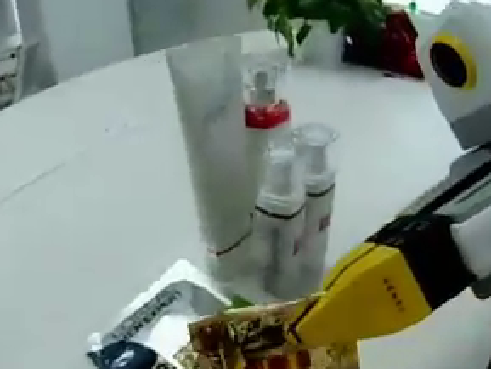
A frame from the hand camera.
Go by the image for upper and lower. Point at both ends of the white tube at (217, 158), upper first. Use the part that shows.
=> (201, 40) and (235, 276)
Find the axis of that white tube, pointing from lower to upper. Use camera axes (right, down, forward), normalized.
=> (-0.08, -0.85, -0.51)
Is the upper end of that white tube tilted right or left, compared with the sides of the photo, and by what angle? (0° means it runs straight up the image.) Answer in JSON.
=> {"direction": "left", "degrees": 8}
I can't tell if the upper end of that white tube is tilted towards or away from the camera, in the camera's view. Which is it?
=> towards
